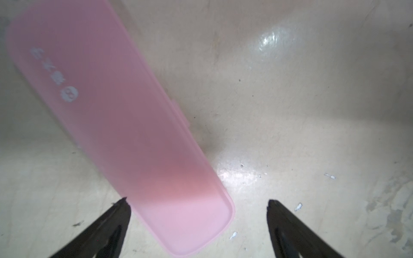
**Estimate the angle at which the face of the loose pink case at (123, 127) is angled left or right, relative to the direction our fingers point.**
Right by 12°.

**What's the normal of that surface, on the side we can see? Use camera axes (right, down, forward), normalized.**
(0.22, 0.12, -0.97)

